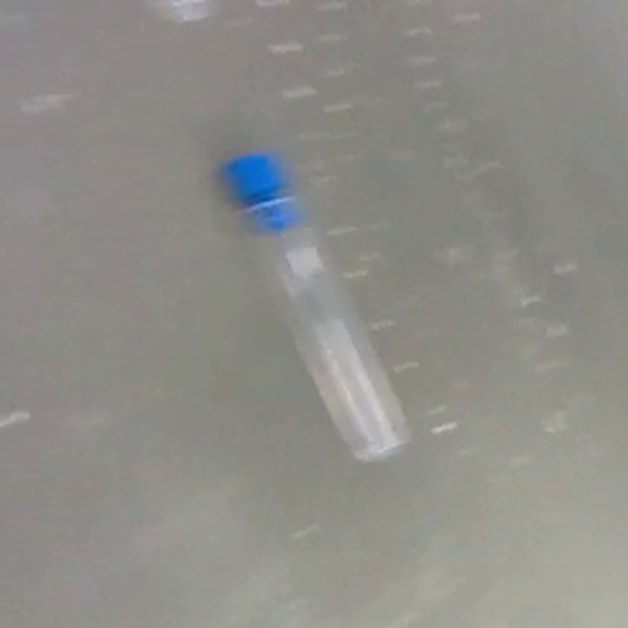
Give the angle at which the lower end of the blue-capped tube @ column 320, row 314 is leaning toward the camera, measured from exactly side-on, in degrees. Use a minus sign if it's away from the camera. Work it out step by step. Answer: Ends: lower column 387, row 455; upper column 245, row 155
Axis, upper to lower (right, down, forward): [0.37, 0.93, 0.00]
Result: 0
